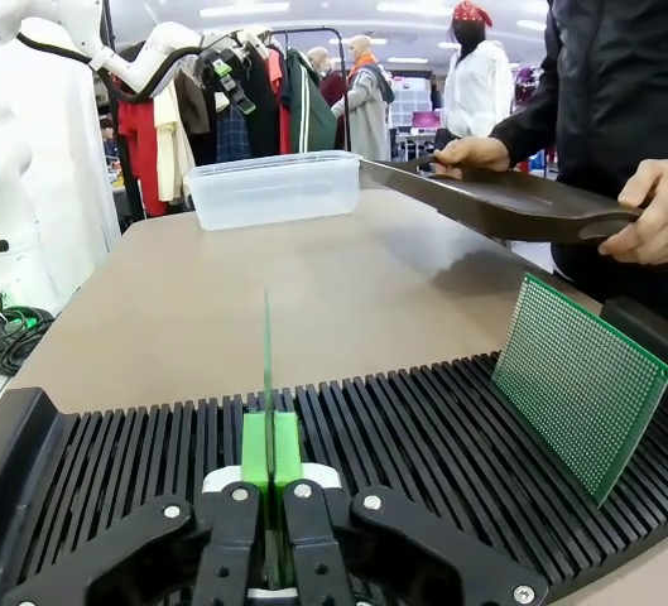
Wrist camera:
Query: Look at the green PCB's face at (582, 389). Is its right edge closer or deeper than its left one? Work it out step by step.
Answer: Normal (right, down, forward): [-0.95, -0.08, -0.29]
Result: Closer.
